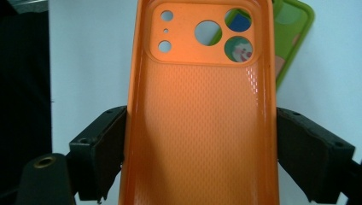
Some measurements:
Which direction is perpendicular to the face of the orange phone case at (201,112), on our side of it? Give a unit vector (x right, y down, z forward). x=0.00, y=-0.22, z=-0.98
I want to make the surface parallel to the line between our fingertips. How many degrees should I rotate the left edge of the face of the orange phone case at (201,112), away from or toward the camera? Turn it toward the camera by 1 deg.
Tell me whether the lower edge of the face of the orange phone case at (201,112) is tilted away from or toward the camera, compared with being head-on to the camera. Toward.
